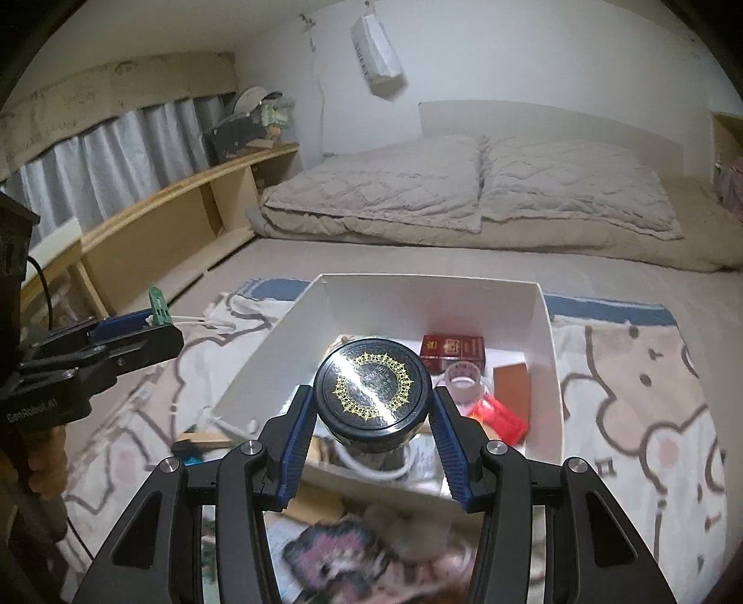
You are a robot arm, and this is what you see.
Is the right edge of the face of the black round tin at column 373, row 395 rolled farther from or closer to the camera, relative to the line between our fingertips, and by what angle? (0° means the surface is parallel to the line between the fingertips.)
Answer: 4° closer
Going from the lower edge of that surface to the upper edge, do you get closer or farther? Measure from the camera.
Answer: Farther
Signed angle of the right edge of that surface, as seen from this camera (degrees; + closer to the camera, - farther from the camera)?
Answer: 4
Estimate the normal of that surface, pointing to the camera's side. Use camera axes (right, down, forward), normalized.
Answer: [-0.06, -0.70, -0.71]
